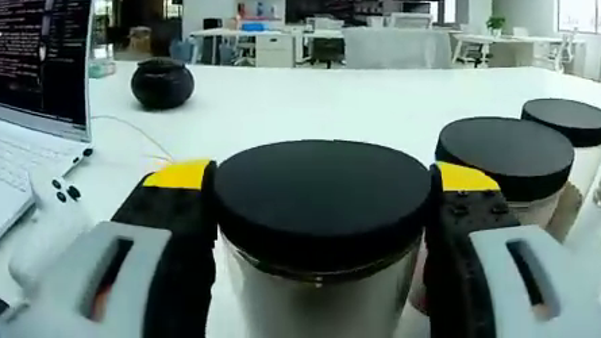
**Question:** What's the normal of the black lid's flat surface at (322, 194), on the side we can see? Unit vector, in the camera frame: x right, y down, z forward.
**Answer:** [-0.01, -0.86, -0.51]

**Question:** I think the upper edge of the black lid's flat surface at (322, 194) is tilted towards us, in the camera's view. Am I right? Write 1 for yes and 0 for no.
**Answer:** 0

